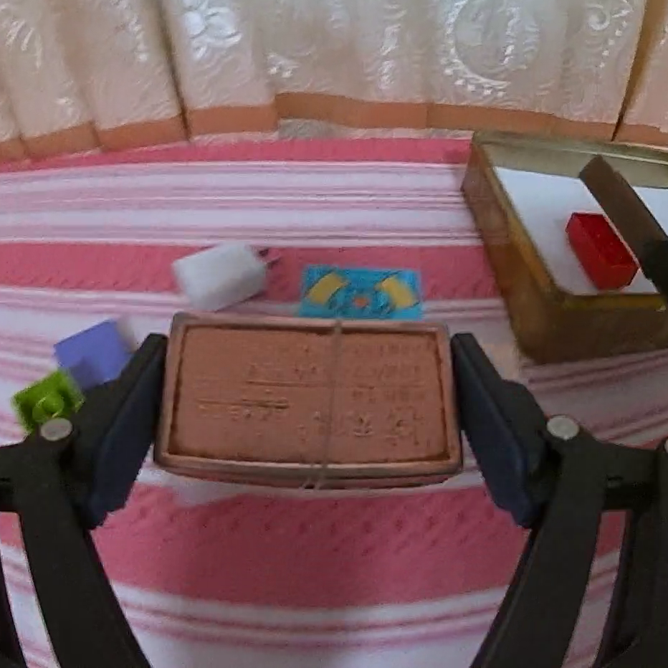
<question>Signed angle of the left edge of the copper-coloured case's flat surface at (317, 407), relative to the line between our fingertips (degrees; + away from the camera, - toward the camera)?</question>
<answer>-2</answer>
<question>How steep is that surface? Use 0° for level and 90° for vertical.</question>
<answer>14 degrees</answer>
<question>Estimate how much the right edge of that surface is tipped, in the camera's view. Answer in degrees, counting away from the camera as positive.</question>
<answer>4</answer>
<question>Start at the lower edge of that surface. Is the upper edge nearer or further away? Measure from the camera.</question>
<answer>further away</answer>
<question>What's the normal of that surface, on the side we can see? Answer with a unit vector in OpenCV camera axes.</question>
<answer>[0.10, -0.42, -0.90]</answer>
